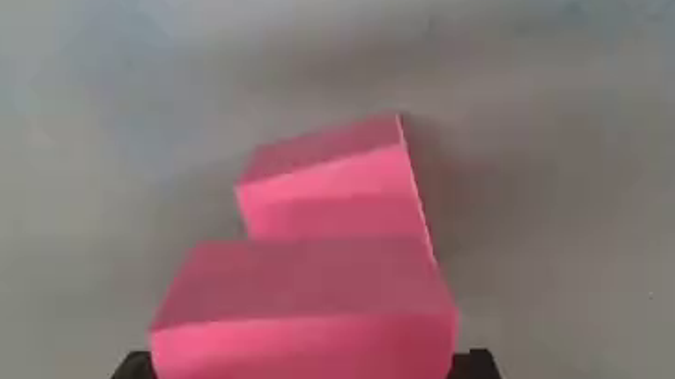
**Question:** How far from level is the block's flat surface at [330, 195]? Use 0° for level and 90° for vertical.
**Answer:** 9°

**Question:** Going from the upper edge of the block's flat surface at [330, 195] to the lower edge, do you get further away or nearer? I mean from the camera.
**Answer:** further away

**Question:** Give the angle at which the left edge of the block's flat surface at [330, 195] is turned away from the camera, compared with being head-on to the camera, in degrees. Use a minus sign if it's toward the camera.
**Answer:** 4

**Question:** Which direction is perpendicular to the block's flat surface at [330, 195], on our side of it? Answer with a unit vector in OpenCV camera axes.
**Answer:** x=-0.07, y=0.13, z=-0.99

